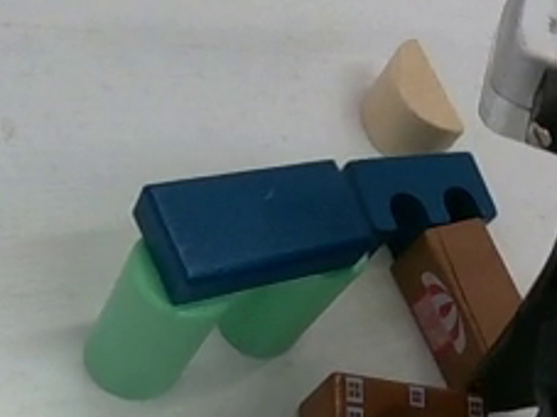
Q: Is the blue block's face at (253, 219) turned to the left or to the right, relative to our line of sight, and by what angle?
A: Right by 23 degrees.
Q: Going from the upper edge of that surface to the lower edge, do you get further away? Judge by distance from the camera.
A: No.
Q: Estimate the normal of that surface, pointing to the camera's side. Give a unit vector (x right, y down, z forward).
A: x=0.36, y=-0.51, z=-0.78
